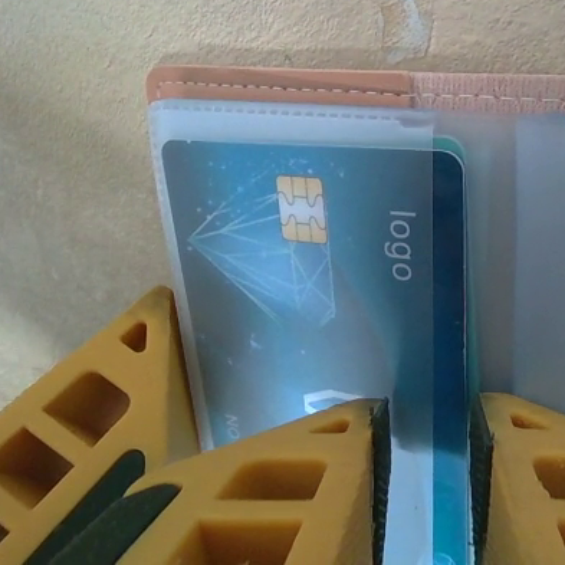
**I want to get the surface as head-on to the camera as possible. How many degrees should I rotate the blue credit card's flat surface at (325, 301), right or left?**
turn it right by 31°

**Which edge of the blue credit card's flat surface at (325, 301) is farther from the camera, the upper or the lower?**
lower

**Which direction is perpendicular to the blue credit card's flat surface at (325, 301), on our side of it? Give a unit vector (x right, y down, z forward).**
[-0.52, 0.42, -0.74]

